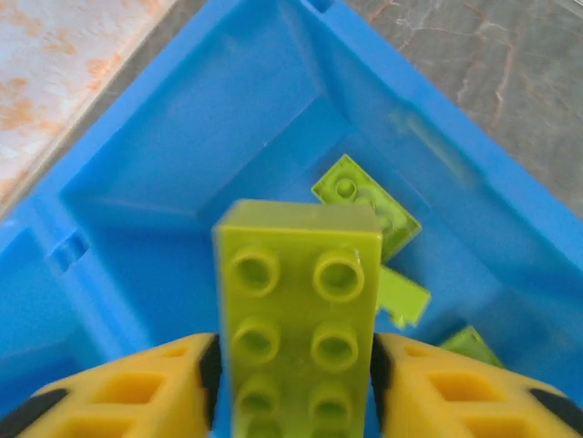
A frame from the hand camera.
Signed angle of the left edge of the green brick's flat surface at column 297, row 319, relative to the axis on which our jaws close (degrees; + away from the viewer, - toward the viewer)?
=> 4
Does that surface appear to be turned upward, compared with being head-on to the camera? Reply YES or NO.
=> NO
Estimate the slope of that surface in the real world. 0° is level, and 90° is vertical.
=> 23°
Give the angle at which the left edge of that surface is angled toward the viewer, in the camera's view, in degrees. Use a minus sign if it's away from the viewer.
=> -4
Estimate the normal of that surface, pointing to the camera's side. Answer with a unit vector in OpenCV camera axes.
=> [-0.08, 0.27, -0.96]
